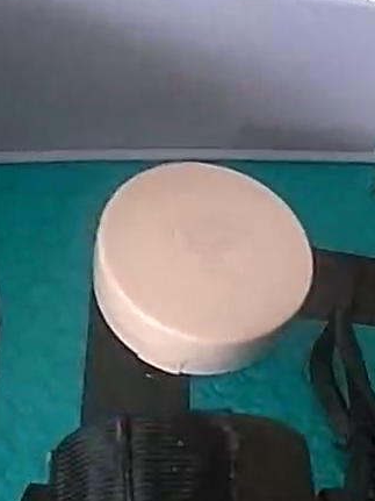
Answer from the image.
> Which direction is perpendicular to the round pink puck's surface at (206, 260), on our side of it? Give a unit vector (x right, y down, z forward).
[0.19, -0.55, -0.81]
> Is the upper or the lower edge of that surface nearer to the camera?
Lower
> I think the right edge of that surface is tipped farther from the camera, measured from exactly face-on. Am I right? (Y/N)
Y
